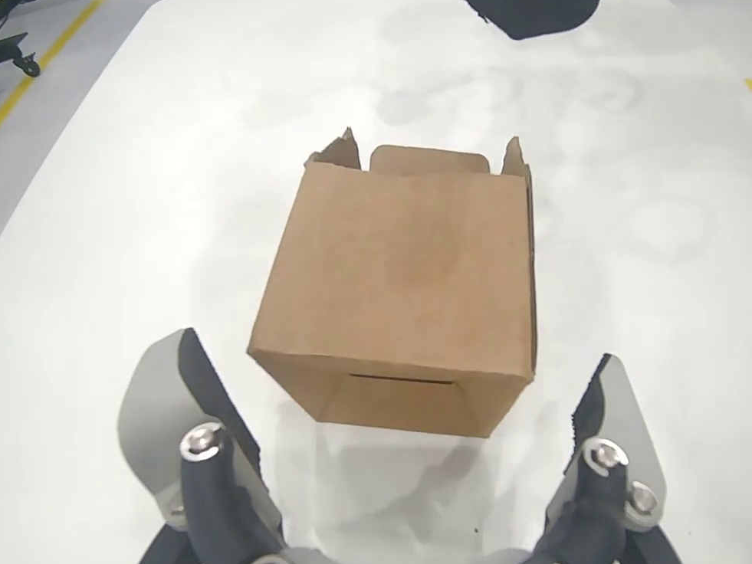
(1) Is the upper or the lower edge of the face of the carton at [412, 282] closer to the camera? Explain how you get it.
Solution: Normal (right, down, forward): [-0.10, -0.58, -0.81]
Result: The lower edge
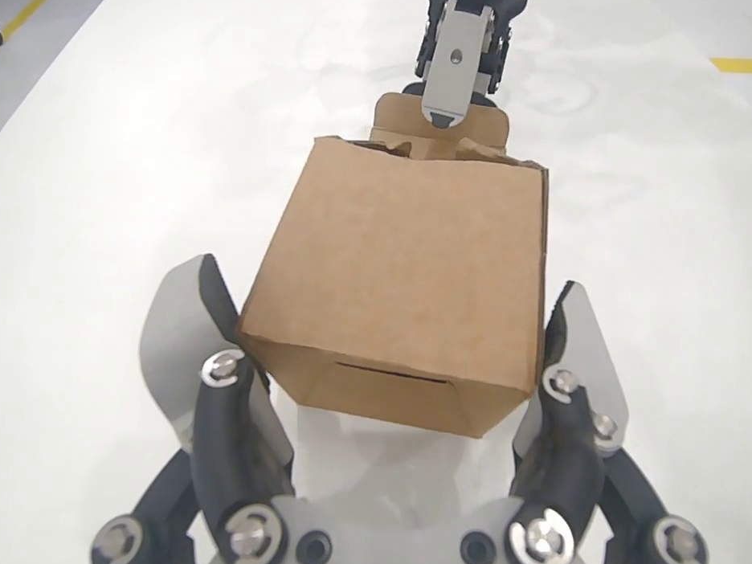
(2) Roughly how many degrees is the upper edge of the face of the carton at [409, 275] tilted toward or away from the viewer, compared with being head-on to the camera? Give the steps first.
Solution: Normal (right, down, forward): [-0.06, -0.58, -0.82]
Result: Away from the viewer by 36 degrees
